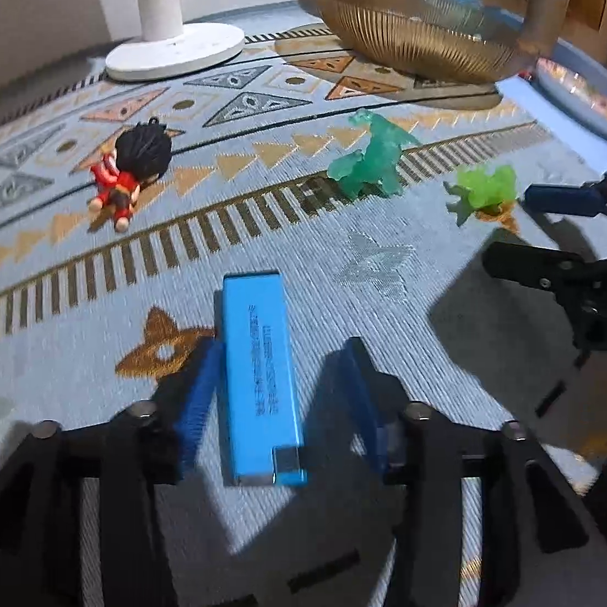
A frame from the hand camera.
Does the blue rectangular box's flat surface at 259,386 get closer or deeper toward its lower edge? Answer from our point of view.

Closer.

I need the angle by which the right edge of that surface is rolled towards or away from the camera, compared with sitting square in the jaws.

0°.

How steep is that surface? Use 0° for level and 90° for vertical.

1°.

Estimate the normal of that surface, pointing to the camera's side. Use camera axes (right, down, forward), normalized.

x=0.08, y=-0.47, z=-0.88

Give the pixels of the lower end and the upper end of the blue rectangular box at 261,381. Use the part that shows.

272,488 and 252,273

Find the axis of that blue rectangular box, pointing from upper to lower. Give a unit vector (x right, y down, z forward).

x=0.14, y=0.88, z=-0.46

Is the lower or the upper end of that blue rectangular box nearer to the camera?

The lower end.

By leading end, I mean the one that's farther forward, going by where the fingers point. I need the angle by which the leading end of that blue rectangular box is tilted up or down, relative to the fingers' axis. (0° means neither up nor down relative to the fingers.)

Up by 39°.

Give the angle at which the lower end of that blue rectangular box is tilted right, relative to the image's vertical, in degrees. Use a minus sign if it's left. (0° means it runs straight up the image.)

5

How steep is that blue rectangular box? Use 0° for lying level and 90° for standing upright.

0°.

